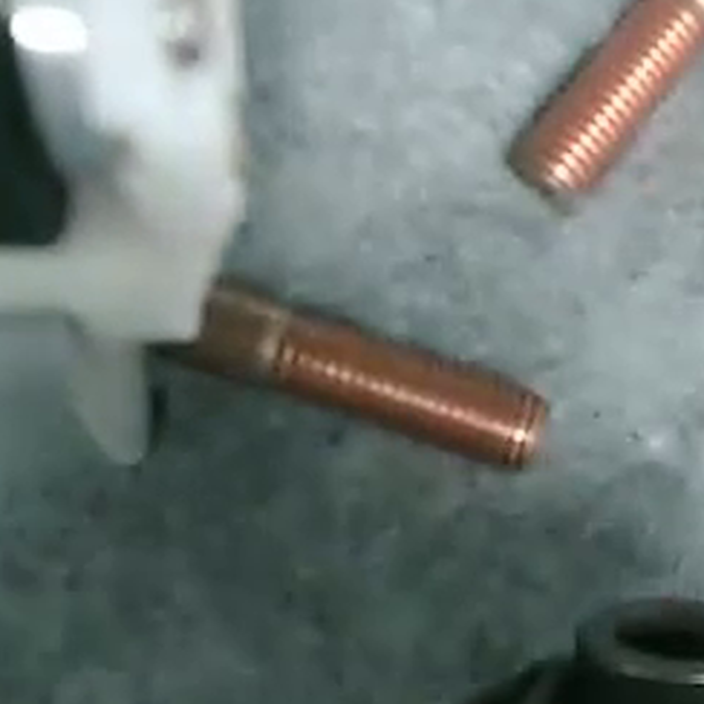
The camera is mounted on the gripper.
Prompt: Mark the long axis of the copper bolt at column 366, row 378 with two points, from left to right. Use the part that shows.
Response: column 176, row 313 and column 541, row 437

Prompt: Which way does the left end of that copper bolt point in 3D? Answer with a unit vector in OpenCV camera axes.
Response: x=-0.93, y=-0.32, z=0.19

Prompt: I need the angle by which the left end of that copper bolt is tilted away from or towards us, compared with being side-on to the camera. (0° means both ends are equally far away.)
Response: away by 10 deg

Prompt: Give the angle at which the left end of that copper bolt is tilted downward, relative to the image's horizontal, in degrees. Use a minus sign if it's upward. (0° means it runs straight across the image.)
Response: -19

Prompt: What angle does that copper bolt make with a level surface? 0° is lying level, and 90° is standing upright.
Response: 2 deg

